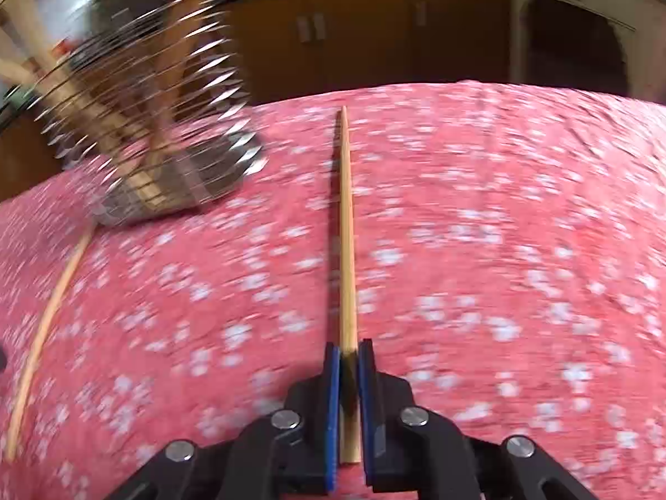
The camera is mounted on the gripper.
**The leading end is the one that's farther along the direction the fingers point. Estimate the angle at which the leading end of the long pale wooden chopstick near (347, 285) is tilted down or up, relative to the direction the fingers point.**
35 degrees up

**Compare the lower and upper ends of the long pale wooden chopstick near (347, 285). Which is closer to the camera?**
lower

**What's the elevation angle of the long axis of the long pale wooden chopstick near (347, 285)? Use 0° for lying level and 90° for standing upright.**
1 degree

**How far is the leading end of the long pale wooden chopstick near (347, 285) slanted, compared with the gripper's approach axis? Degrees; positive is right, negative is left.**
-1

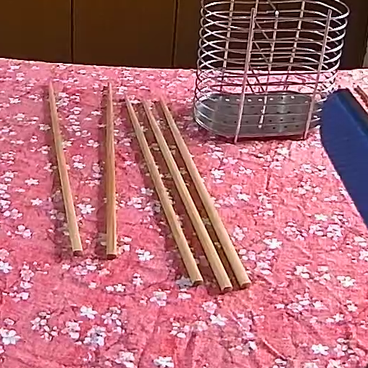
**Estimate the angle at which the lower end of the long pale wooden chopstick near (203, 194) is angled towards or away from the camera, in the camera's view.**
48 degrees towards

